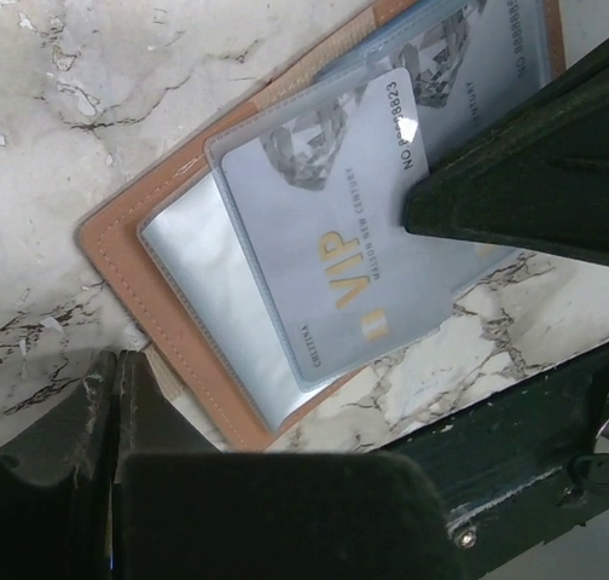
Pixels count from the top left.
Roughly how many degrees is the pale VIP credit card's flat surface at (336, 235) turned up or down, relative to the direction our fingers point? 28° up
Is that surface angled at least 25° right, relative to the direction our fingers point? nope
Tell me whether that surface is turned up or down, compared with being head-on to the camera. down
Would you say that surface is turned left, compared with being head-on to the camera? nope
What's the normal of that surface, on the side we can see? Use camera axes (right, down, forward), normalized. x=0.48, y=0.35, z=-0.81
